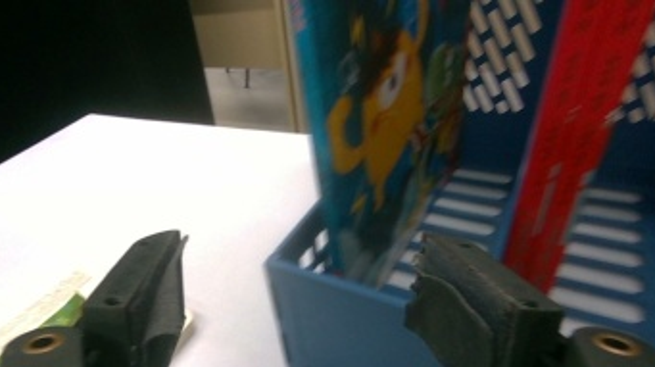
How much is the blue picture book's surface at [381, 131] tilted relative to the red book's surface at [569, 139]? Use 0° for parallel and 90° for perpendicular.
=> 88 deg
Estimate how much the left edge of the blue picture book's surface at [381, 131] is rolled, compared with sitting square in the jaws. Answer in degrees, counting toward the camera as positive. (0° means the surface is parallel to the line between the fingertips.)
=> 52
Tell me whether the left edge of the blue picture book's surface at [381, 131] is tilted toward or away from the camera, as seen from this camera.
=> Toward the camera
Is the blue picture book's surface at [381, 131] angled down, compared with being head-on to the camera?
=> Yes
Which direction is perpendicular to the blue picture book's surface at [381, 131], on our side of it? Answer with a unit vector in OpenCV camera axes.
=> [0.87, 0.16, -0.46]
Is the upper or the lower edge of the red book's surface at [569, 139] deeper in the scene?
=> The lower edge
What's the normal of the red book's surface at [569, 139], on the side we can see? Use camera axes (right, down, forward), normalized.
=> [-0.51, 0.50, -0.70]
